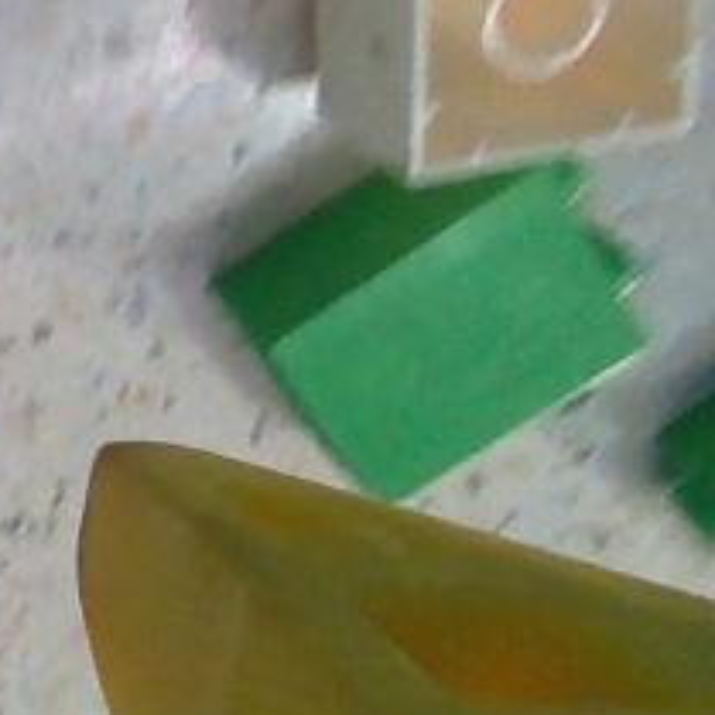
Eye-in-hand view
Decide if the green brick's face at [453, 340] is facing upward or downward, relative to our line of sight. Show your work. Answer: Normal (right, down, forward): x=0.47, y=0.49, z=-0.74
Result: Down.
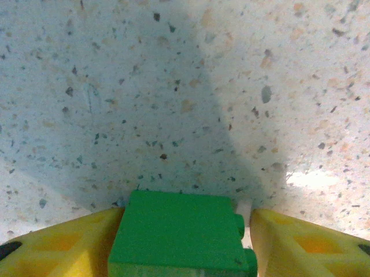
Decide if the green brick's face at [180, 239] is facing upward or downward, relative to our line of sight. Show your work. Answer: Normal (right, down, forward): x=0.08, y=-0.91, z=-0.40
Result: Up.
